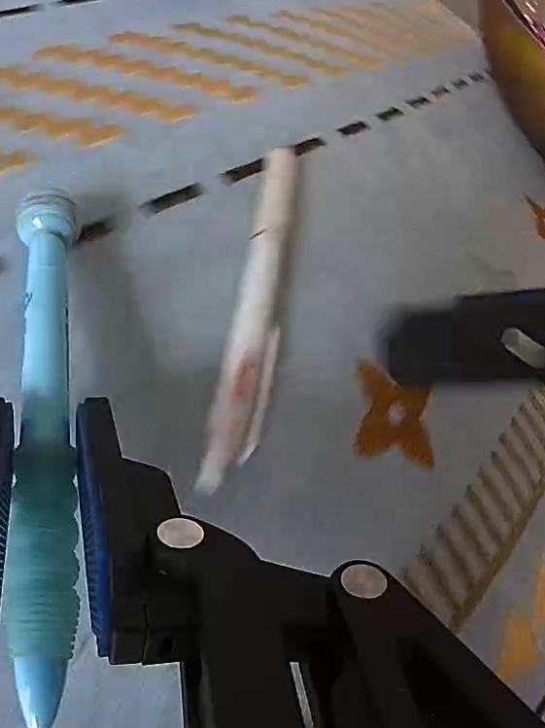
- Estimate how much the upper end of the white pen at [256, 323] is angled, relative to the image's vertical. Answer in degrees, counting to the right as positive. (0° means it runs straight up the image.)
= 11
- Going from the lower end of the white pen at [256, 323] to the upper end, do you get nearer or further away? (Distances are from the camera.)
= Further away.
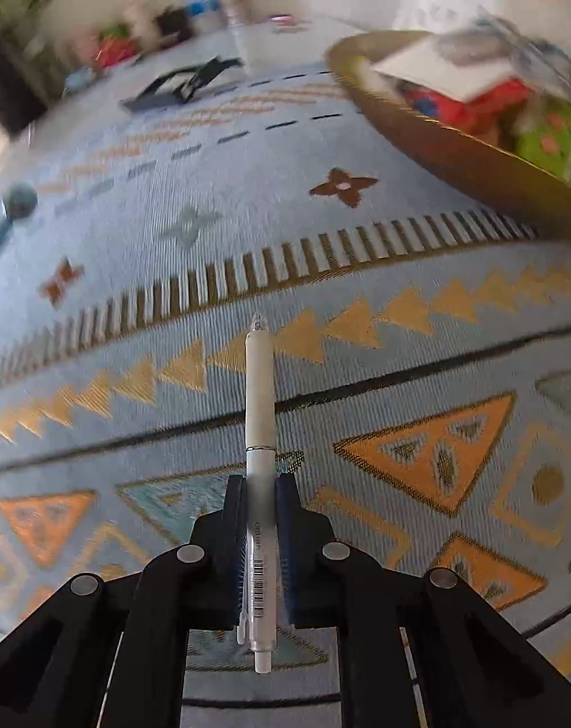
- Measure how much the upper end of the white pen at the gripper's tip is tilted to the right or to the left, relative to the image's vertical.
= 0°.
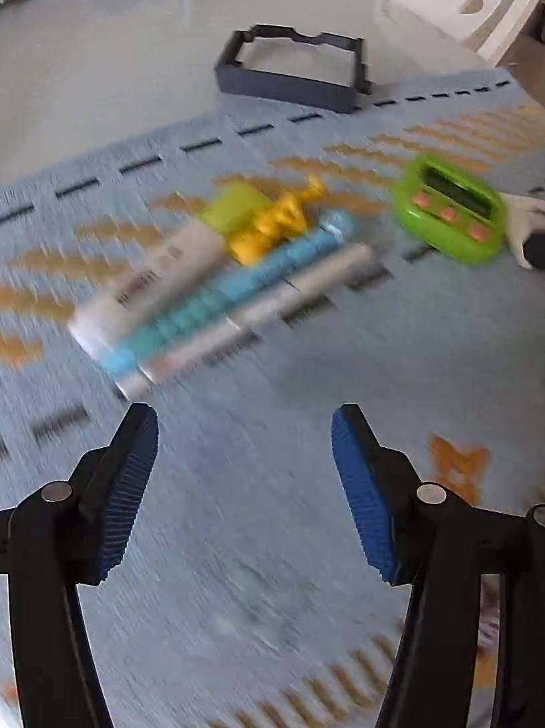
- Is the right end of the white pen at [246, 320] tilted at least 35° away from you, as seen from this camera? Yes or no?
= No.
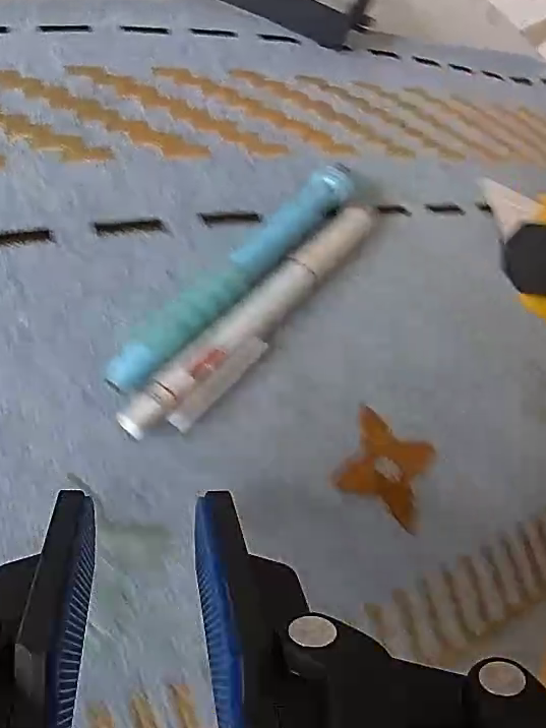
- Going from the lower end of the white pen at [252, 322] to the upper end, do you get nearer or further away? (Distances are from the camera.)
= Further away.
